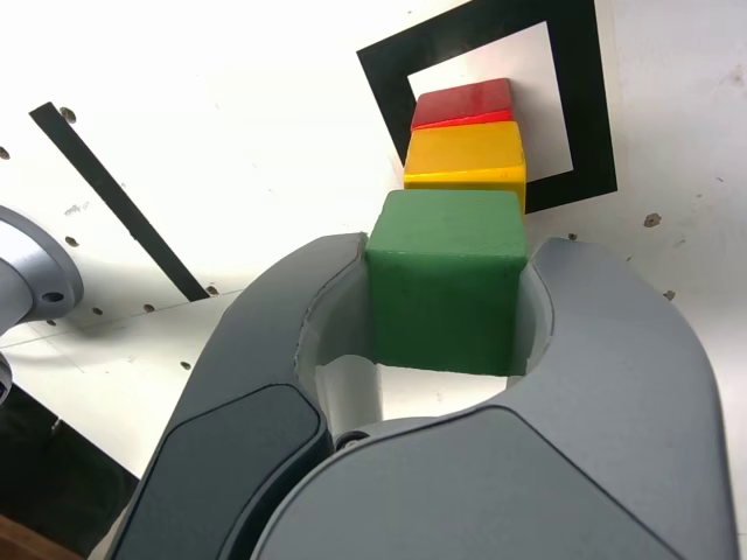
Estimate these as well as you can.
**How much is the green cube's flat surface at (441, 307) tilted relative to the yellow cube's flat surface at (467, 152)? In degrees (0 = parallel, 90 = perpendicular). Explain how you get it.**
Normal (right, down, forward): x=-0.23, y=0.48, z=-0.85
Other normal: x=-0.20, y=-0.75, z=-0.63
Result: 77°.

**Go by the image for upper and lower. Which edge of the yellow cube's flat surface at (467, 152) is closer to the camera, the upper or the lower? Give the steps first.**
Normal (right, down, forward): x=-0.20, y=-0.75, z=-0.63
Result: Lower.

